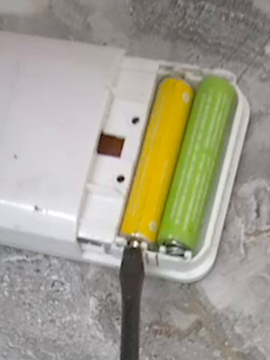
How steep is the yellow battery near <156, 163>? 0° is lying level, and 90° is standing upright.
3 degrees

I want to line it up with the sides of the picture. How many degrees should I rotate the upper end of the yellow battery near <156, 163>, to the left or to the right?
Turn it 16 degrees left

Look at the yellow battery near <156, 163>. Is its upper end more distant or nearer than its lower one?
More distant

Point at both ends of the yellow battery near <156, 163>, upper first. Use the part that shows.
<181, 79> and <134, 240>

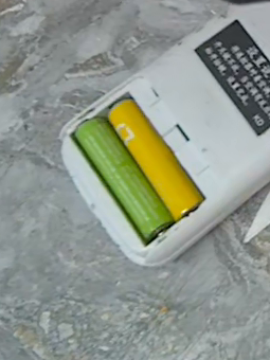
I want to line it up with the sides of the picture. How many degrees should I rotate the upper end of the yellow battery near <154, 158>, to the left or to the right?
Turn it 35 degrees right

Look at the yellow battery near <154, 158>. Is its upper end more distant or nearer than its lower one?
More distant

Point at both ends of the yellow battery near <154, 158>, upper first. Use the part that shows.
<116, 104> and <191, 211>

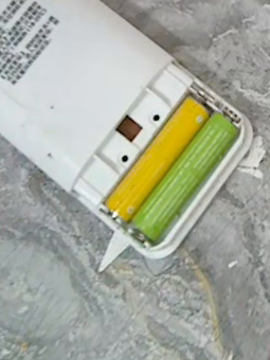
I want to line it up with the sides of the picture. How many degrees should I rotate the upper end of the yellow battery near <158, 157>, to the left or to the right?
Turn it 37 degrees left

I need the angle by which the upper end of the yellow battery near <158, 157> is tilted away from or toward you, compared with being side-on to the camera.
2 degrees away

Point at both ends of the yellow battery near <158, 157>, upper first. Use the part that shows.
<200, 102> and <115, 214>

